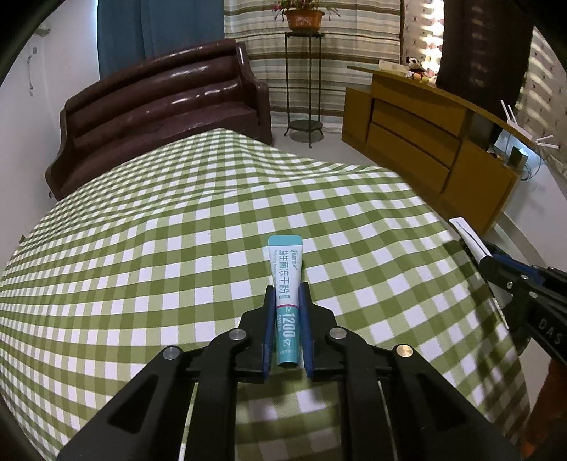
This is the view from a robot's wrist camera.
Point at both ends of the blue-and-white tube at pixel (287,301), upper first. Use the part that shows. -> (286,235) and (288,366)
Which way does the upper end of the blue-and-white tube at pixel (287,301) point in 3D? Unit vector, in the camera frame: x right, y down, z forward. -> (0.00, -0.72, 0.69)
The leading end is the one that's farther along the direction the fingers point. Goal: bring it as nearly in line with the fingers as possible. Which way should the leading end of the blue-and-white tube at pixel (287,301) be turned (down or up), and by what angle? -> turn it down by 33°
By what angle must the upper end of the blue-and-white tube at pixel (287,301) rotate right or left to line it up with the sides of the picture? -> turn it right by 1°
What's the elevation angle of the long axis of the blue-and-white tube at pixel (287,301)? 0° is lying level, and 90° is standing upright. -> 1°
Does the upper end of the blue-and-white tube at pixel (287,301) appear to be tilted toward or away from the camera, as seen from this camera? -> away from the camera
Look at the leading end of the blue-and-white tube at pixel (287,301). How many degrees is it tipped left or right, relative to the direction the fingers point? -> 0°
